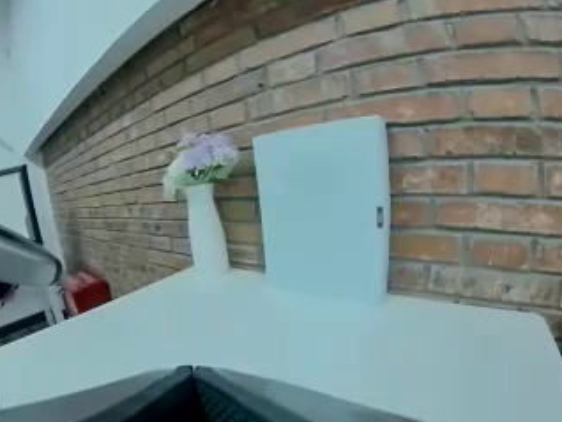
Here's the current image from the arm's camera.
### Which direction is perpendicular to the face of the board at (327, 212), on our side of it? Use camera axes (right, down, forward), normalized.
(-0.47, 0.18, -0.86)

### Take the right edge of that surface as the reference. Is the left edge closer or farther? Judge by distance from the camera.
Farther

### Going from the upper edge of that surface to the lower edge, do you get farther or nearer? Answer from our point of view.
Farther

